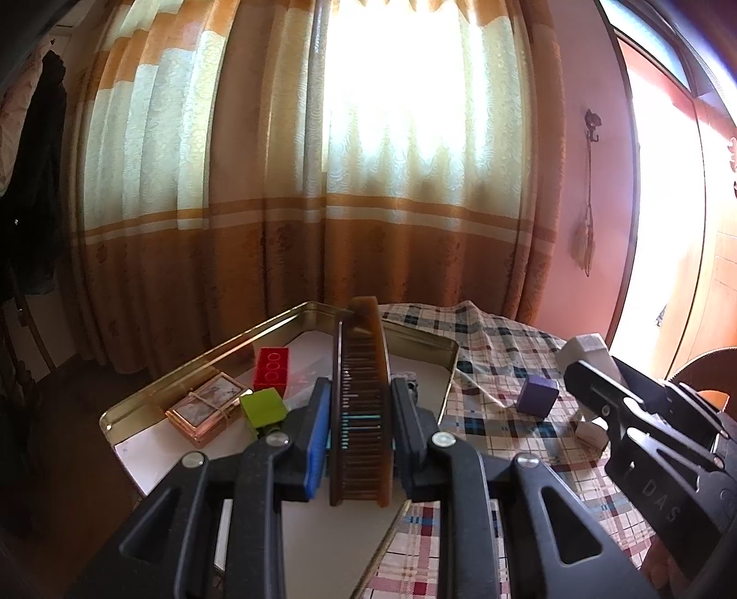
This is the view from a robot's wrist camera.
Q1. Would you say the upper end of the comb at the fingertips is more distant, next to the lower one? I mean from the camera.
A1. Yep.

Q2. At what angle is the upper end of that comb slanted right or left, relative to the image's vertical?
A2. 1 deg left.

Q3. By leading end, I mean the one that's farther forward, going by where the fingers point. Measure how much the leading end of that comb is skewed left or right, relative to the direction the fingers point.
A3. 1 deg left.

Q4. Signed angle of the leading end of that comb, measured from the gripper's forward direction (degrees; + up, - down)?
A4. 35

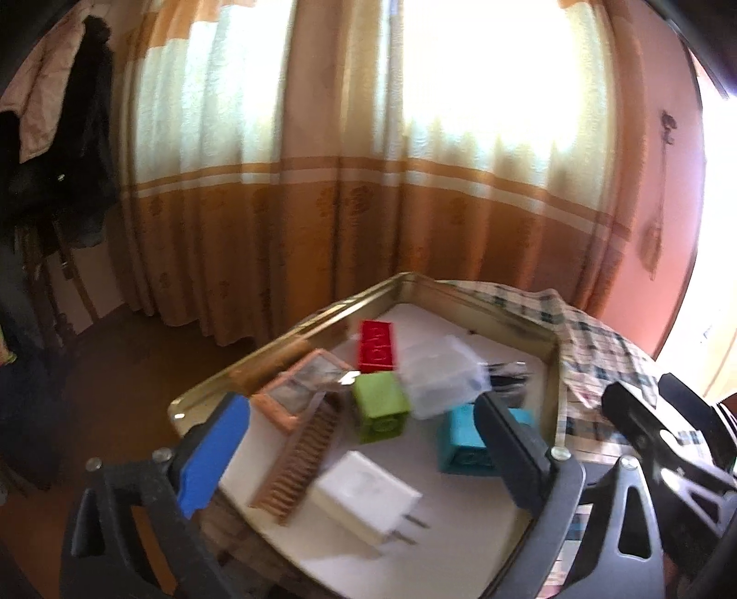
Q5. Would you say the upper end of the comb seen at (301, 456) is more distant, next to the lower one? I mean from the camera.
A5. Yep.

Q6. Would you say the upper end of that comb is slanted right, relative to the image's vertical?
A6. Yep.

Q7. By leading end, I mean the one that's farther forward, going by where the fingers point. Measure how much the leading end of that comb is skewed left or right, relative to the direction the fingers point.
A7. 20 deg right.

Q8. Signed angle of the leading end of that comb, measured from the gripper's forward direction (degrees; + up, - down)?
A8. 22

